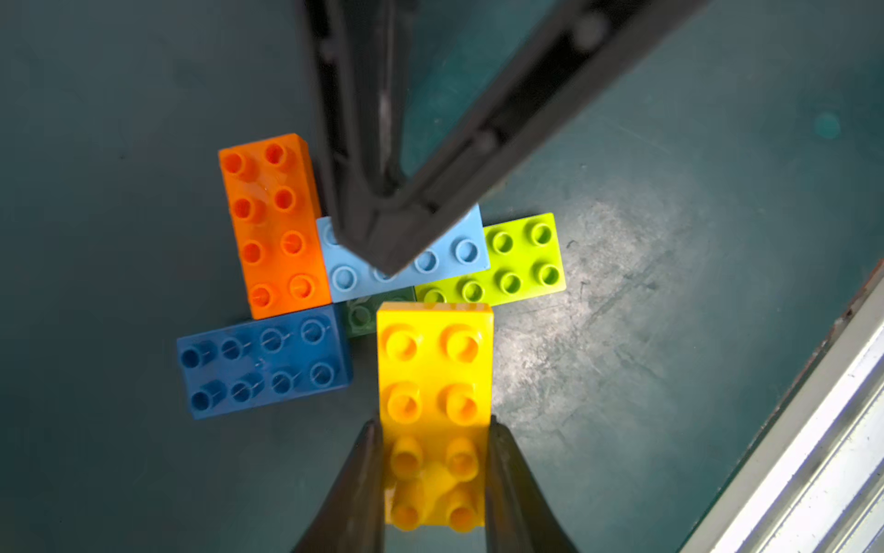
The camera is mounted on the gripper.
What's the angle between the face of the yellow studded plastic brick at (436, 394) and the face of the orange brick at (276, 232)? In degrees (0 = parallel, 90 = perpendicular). 4 degrees.
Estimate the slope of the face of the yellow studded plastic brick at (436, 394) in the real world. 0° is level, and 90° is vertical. 2 degrees.
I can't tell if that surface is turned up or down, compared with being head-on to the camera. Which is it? Down.
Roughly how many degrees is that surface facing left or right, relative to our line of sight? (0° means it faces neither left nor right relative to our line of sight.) Left by 1 degree.
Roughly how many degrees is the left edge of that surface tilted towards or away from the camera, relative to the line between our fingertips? 0 degrees.
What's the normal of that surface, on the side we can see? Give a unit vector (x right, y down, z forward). x=0.00, y=0.10, z=-1.00
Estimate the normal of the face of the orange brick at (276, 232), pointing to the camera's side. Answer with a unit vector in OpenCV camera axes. x=0.01, y=0.04, z=-1.00
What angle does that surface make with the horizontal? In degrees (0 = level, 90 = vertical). 2 degrees.
